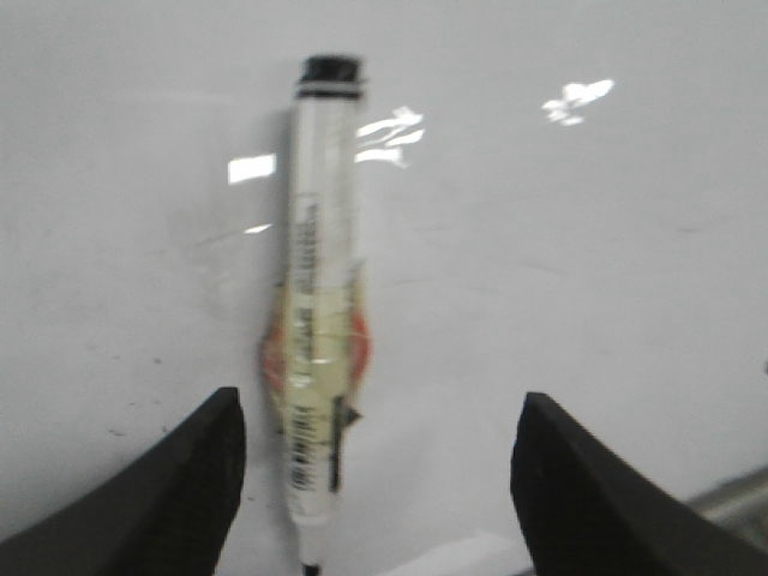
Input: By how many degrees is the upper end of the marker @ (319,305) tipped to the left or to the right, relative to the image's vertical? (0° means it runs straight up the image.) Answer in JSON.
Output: {"direction": "right", "degrees": 1}
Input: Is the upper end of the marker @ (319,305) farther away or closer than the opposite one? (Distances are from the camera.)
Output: Closer.
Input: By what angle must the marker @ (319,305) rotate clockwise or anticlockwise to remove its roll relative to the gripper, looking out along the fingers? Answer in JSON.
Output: {"turn": "none", "degrees": 0}
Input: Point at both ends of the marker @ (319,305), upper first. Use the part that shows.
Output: (324,54) and (311,575)
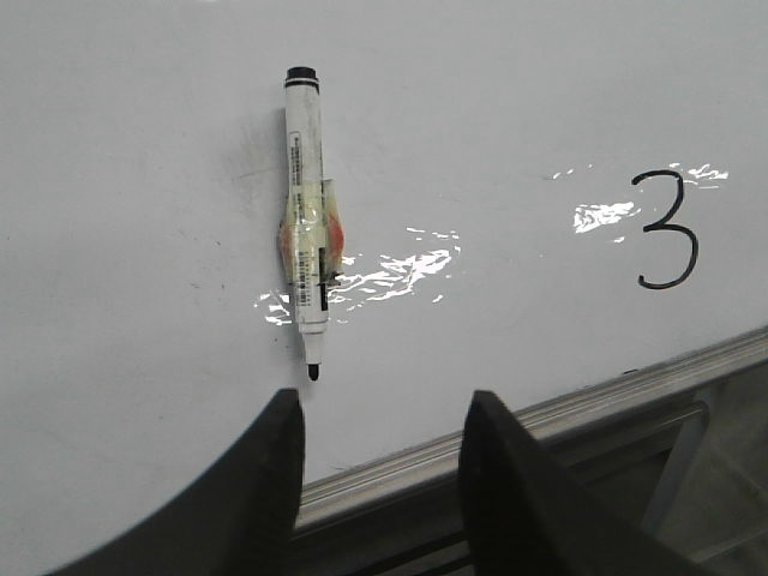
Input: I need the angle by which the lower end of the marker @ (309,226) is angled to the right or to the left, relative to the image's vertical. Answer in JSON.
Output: {"direction": "right", "degrees": 2}
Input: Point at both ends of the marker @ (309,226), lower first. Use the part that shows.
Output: (314,379) and (303,67)
